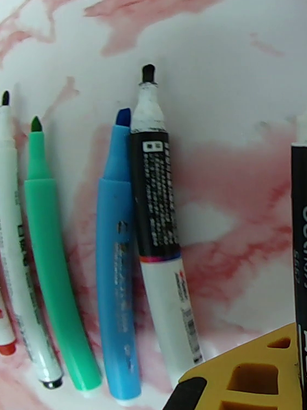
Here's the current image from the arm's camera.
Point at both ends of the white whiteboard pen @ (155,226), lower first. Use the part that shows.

(188,382) and (148,64)

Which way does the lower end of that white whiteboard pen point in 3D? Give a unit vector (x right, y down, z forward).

x=0.09, y=1.00, z=0.03

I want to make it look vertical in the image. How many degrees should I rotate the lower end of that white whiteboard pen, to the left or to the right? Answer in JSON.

{"turn": "left", "degrees": 7}

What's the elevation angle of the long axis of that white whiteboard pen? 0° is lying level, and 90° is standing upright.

1 degree

